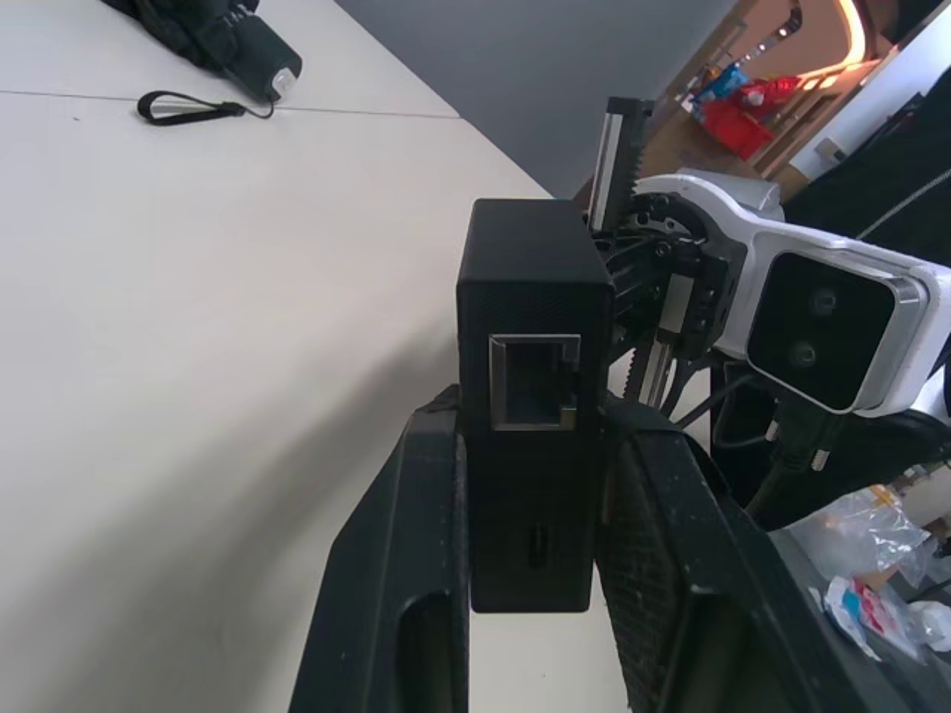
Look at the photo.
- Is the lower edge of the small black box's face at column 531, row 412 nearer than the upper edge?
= no
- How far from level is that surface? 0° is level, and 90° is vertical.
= 77 deg
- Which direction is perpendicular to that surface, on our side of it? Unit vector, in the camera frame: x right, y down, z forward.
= x=-0.07, y=0.30, z=-0.95
